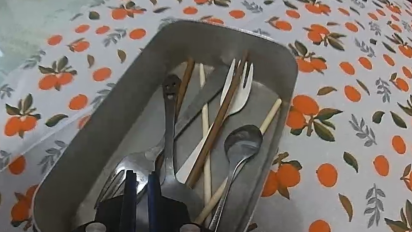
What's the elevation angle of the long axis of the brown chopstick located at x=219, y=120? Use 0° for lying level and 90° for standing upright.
7 degrees.
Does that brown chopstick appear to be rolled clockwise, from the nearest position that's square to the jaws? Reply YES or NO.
YES
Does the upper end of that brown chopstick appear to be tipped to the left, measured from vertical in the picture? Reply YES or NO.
NO
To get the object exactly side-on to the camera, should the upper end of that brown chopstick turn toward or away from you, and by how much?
Turn it 28 degrees toward me.
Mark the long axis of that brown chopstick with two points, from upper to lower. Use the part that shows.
x=246, y=52 and x=188, y=186
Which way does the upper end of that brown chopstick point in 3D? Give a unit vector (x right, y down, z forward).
x=0.39, y=-0.82, z=0.43
